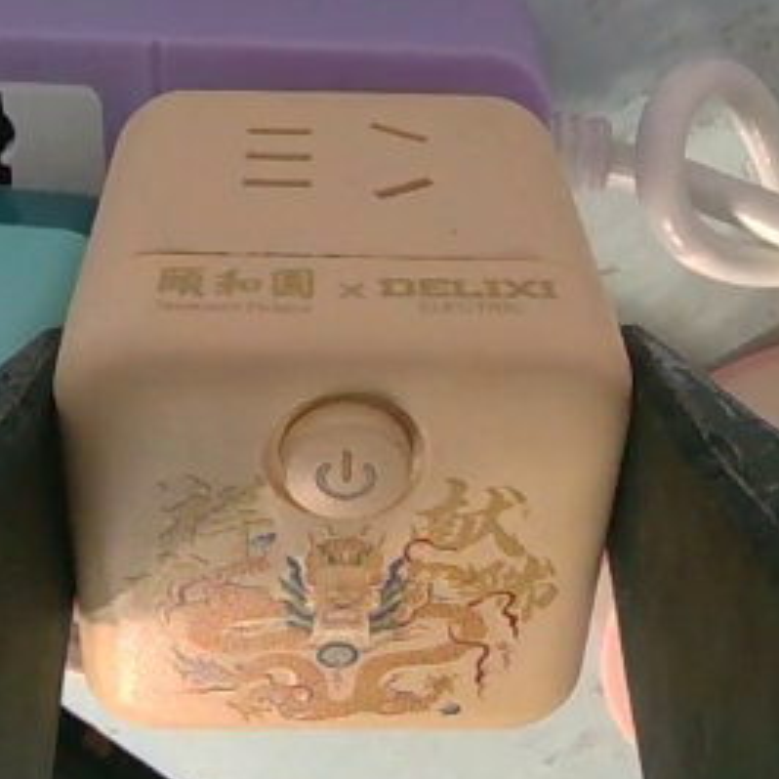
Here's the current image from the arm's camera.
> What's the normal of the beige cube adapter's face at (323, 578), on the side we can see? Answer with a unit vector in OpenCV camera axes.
x=0.06, y=0.49, z=-0.87
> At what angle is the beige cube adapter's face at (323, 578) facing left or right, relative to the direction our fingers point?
2° right
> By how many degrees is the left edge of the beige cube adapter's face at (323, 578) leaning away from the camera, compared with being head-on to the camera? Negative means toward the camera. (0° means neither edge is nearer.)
-1
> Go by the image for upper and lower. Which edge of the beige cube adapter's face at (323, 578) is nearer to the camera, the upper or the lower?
Upper
